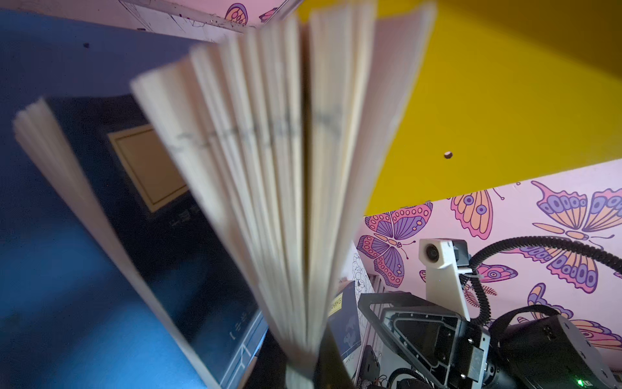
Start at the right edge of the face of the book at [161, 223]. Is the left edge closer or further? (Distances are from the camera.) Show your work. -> Normal (right, down, forward): x=0.85, y=-0.12, z=-0.52
Result: closer
